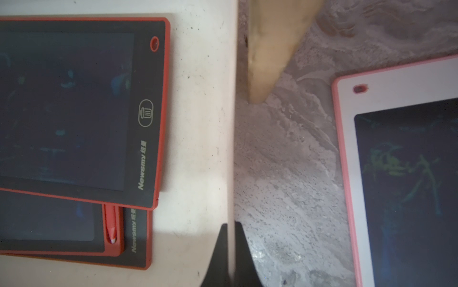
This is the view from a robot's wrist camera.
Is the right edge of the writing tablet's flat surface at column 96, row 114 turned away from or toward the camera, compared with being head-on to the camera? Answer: toward
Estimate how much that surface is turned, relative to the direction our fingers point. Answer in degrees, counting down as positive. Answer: -26
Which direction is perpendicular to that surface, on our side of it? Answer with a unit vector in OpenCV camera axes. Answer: (-0.12, 0.02, -0.99)
